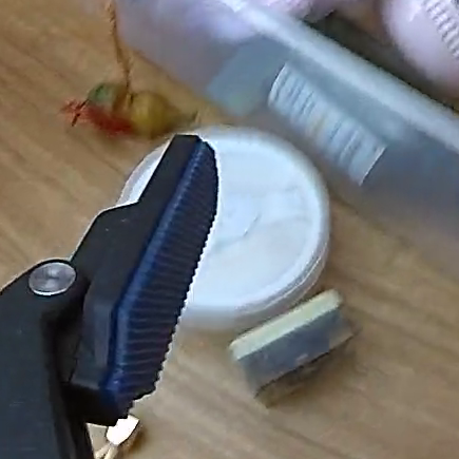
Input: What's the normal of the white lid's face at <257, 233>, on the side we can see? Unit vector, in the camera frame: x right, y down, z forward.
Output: [-0.09, -0.45, -0.89]
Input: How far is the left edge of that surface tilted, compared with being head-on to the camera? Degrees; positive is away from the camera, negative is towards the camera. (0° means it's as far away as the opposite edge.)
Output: 4
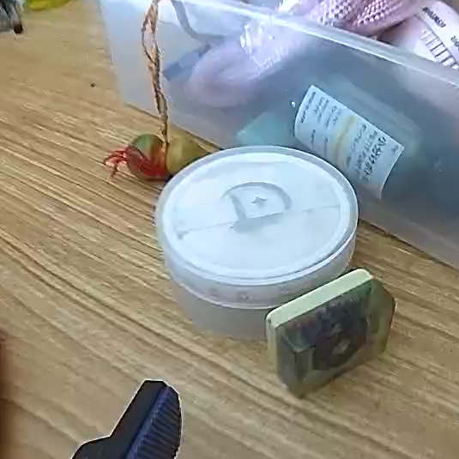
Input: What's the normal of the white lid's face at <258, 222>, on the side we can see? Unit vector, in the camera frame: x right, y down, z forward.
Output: [-0.08, -0.71, -0.70]
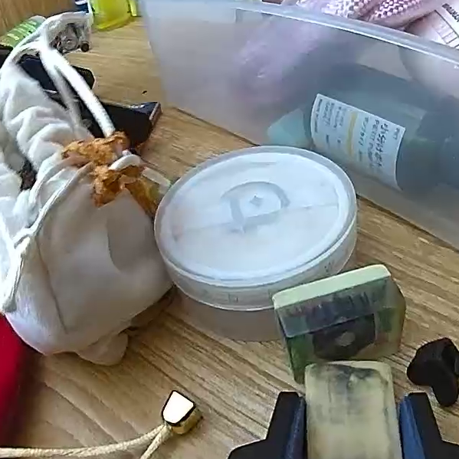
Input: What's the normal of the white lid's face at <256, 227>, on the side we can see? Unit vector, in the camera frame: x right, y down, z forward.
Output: [-0.20, -0.70, -0.69]
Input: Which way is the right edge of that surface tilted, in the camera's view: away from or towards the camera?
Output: towards
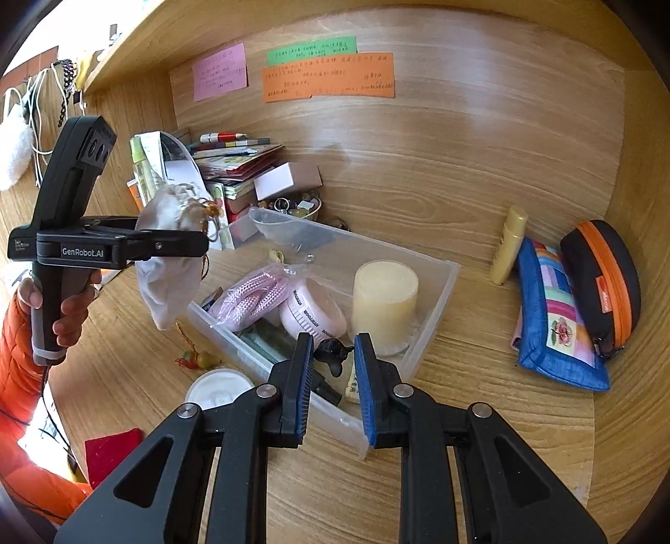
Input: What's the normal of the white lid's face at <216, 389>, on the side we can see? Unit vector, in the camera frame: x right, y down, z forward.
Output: [-0.05, -0.78, -0.62]
